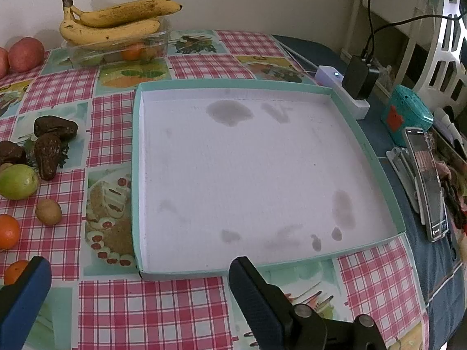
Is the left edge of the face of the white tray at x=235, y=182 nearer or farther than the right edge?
nearer
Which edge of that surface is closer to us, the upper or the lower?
lower
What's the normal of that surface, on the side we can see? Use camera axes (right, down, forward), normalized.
[0.20, -0.57, -0.79]
